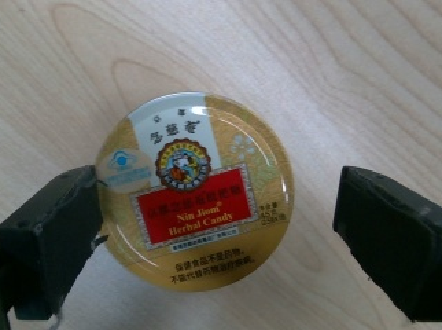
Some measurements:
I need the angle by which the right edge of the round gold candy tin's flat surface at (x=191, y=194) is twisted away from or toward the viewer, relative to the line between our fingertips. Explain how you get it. Normal (right, down, forward): (0.12, 0.18, -0.98)
Line between the fingertips: (0.99, 0.01, 0.10)
Result: 2 deg away
